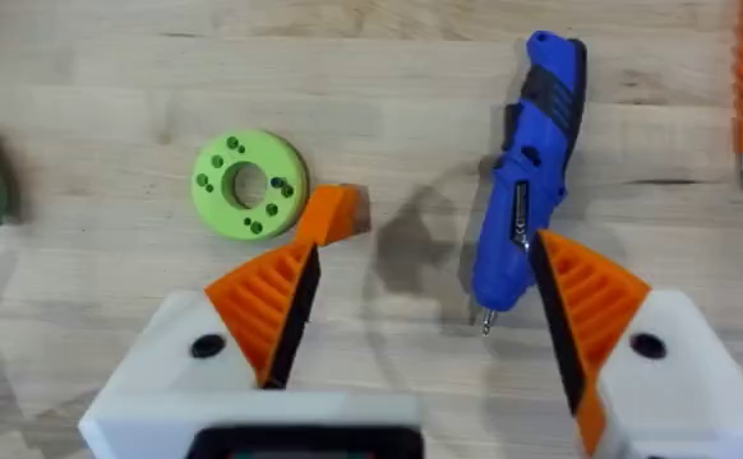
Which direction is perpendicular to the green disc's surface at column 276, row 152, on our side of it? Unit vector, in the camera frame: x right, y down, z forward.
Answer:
x=-0.17, y=0.06, z=-0.98
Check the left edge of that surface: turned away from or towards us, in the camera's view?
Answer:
Away
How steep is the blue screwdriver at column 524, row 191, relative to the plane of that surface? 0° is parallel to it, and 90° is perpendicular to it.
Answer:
3°
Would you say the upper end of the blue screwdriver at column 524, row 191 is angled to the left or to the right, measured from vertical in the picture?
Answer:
Right
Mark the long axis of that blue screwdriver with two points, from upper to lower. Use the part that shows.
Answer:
column 568, row 36 and column 482, row 334
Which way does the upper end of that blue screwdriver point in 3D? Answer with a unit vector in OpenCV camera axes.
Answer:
x=0.27, y=-0.96, z=-0.05
